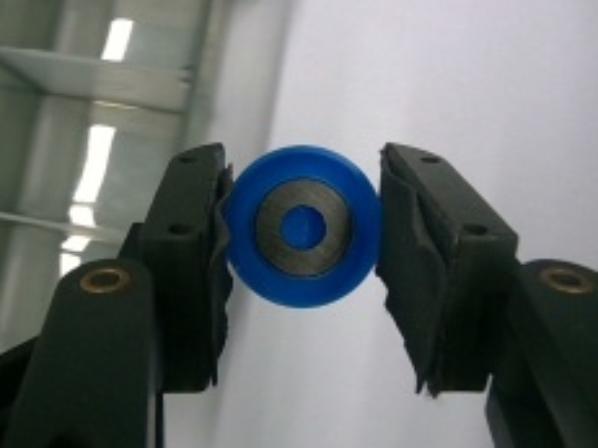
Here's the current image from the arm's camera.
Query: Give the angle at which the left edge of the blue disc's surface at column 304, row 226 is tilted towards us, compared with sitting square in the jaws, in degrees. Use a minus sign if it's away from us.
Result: 2
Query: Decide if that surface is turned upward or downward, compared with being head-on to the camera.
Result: Down
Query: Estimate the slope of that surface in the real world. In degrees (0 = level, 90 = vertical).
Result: 15°
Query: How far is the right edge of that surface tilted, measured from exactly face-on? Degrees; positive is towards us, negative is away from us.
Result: -6
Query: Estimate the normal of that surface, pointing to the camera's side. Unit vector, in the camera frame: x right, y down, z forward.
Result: (0.09, 0.15, -0.98)
